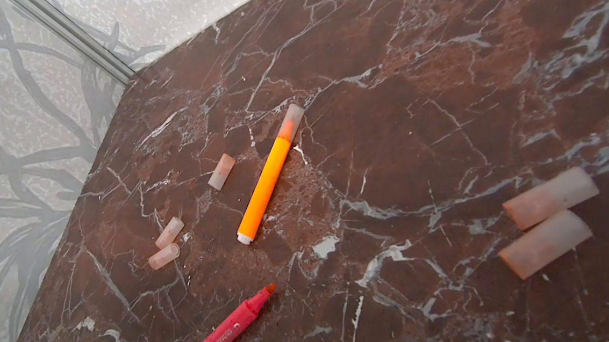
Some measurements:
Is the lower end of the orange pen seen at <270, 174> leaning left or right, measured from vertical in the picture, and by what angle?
22 deg left
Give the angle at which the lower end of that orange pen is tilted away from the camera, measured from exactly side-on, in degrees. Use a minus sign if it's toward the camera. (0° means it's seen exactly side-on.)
-17
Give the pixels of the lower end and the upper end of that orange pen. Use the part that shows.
<242, 243> and <297, 105>
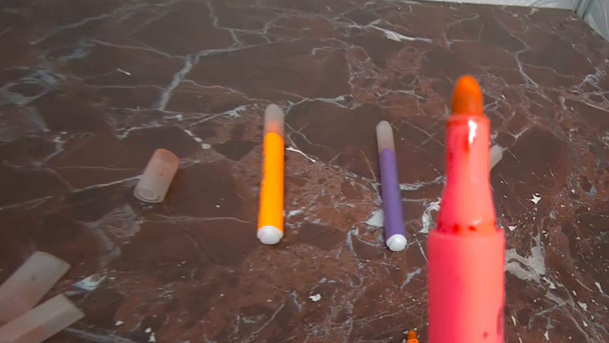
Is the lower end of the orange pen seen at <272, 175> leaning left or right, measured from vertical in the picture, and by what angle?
2 deg left
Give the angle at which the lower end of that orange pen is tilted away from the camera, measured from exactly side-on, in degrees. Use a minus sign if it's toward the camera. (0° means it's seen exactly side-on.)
-47
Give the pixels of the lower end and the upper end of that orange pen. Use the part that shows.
<270, 244> and <274, 104>
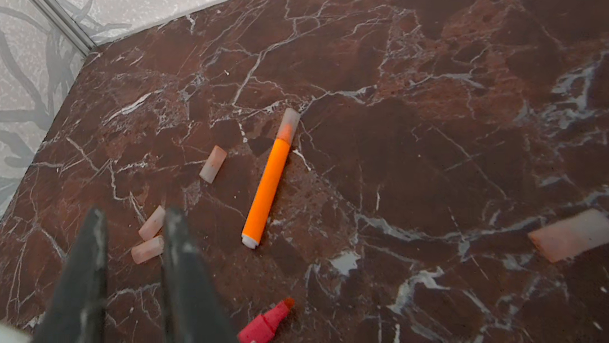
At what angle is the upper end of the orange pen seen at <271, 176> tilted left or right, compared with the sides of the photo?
18 deg right
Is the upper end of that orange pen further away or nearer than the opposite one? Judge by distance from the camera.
Further away
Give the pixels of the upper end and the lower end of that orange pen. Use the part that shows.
<293, 109> and <248, 247>
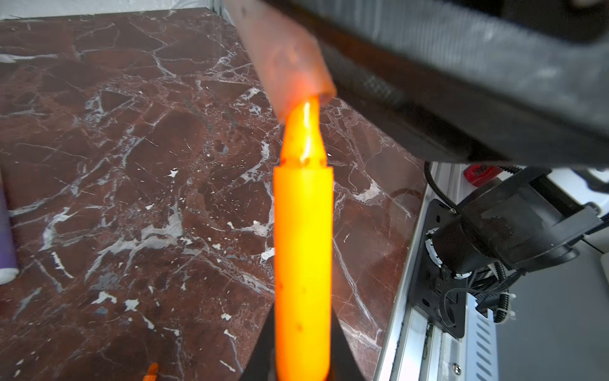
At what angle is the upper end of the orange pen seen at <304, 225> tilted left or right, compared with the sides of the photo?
0 deg
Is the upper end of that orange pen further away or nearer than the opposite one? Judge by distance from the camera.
Nearer
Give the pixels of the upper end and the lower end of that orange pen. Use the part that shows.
<303, 95> and <305, 380>
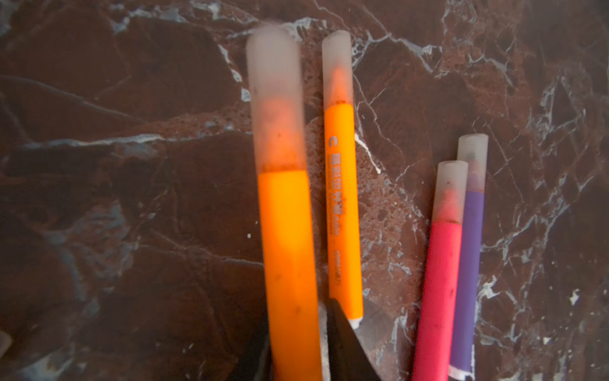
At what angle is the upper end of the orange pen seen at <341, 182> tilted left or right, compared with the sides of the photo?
3 deg left
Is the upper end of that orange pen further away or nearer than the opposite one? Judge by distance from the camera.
Further away
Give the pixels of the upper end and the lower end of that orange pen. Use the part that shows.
<334, 31> and <348, 328>
